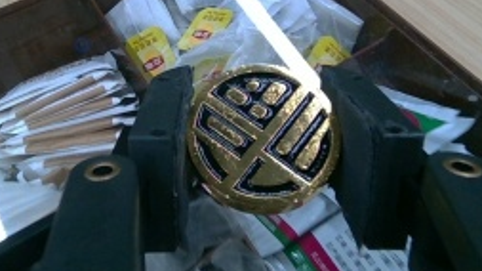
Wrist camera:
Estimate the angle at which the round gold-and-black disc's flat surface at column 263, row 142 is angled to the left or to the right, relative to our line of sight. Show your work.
Normal (right, down, forward): [-0.06, -0.42, -0.91]
Result: To the left by 1°.
